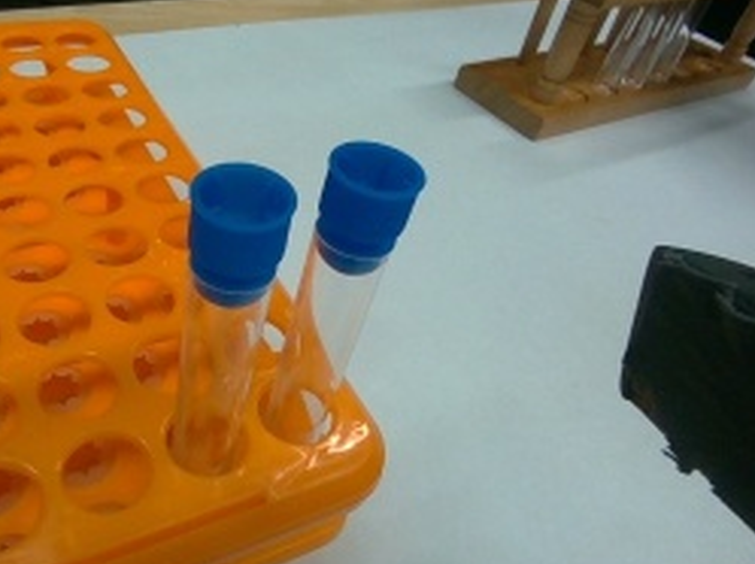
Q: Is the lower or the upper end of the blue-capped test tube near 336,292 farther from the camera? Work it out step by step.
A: Ends: lower 289,441; upper 383,144
Axis, upper to lower (right, down, forward): (-0.26, 0.71, 0.66)
Result: the lower end
